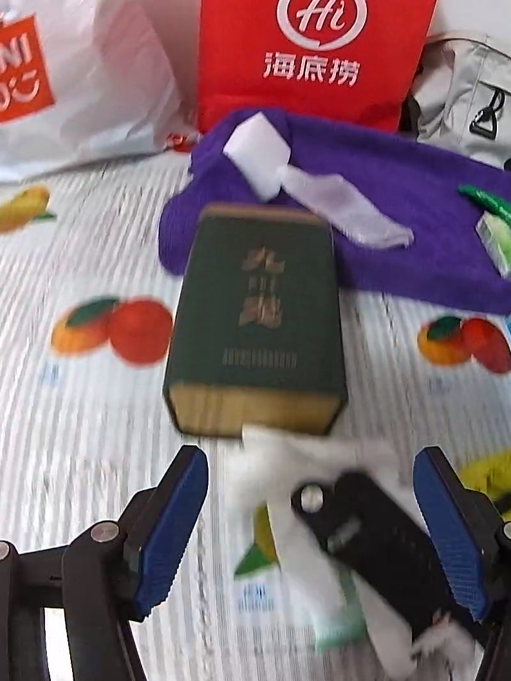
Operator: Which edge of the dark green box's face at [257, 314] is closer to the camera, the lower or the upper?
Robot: The lower edge.
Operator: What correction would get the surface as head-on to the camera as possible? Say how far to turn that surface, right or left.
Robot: Turn it left by 4°.
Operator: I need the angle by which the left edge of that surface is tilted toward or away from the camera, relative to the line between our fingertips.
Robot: Toward the camera by 9°.
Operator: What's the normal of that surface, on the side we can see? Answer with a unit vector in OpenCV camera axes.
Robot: (0.05, -0.55, -0.83)
